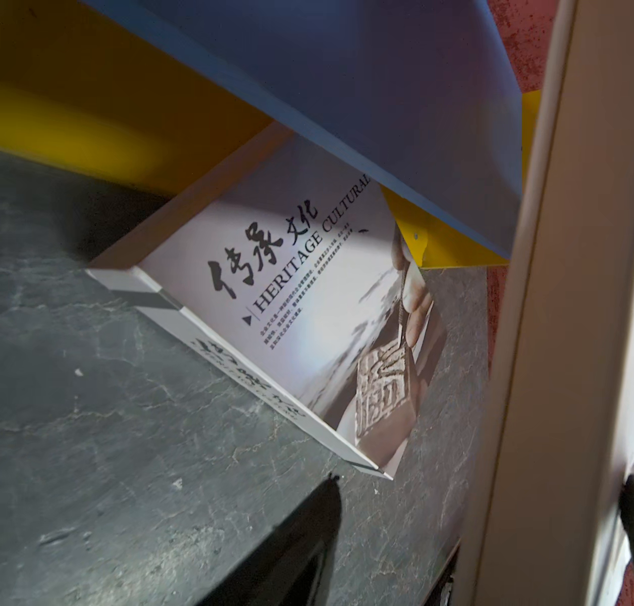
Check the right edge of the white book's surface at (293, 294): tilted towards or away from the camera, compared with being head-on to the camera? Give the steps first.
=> Normal (right, down, forward): [0.68, 0.06, -0.73]
Result: away
